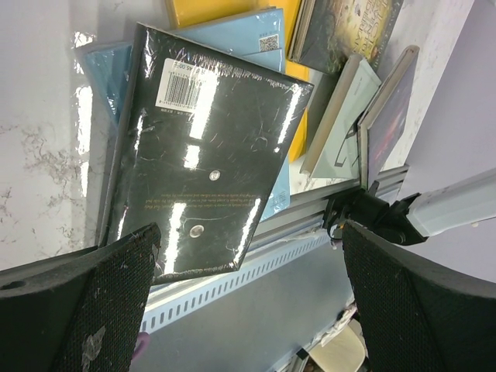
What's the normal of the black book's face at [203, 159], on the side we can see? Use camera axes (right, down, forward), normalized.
[0.53, 0.49, -0.69]

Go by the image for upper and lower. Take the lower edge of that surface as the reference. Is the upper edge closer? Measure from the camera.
Yes

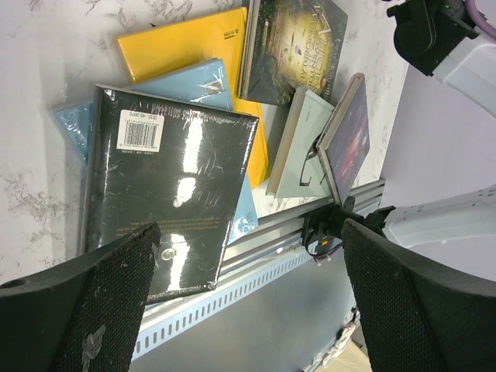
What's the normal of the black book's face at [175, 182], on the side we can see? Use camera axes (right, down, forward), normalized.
[0.57, 0.38, -0.73]

